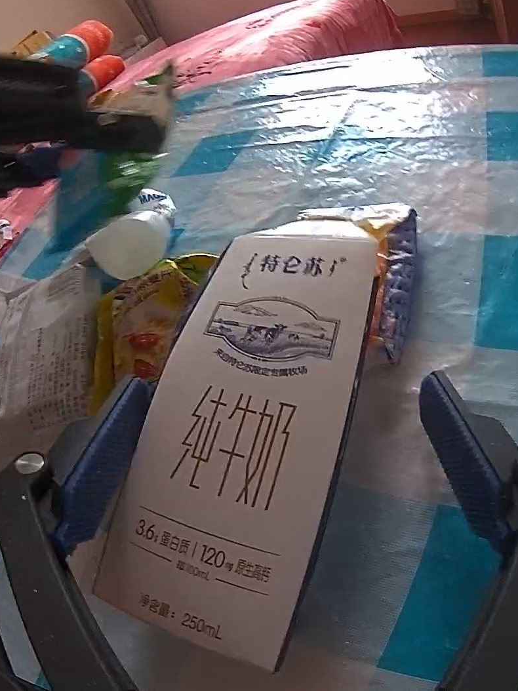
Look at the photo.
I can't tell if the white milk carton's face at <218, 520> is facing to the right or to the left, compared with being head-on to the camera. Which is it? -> Left.
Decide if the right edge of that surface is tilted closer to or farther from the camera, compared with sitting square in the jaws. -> Closer.
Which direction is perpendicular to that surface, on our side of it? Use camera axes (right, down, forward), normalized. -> x=-0.32, y=-0.35, z=-0.88
